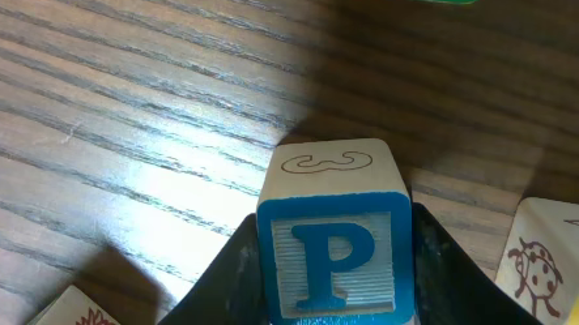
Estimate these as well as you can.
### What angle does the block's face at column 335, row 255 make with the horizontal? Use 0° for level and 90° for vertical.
3 deg

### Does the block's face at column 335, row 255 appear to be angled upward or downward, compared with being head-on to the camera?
Downward

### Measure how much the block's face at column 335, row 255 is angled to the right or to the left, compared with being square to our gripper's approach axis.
1 deg to the right

